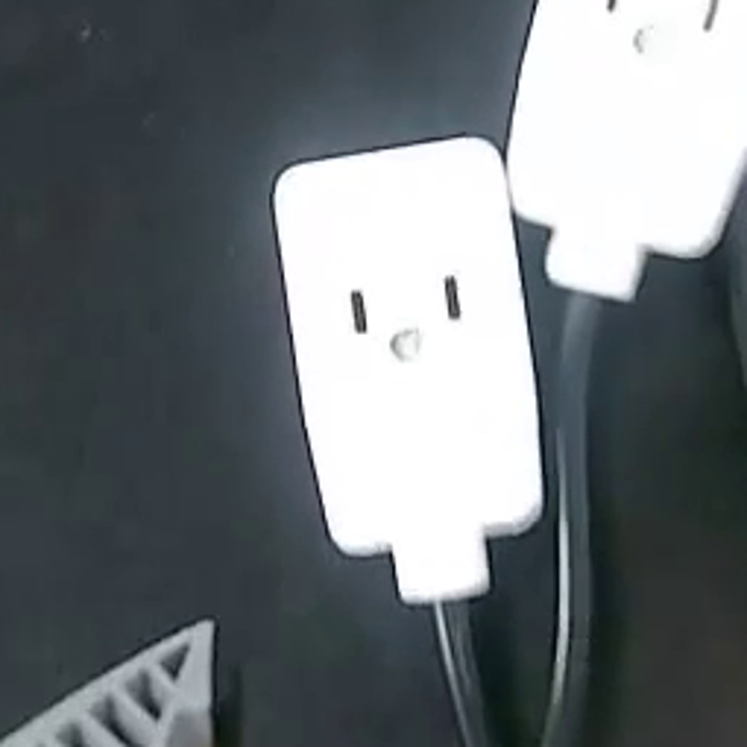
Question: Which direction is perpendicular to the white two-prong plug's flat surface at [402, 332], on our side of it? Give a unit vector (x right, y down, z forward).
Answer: [0.00, -0.02, -1.00]

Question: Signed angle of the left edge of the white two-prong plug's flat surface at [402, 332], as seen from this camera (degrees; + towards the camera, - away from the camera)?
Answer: 1

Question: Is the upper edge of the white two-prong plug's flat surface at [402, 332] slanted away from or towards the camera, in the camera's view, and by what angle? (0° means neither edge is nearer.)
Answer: 3° away from the camera.

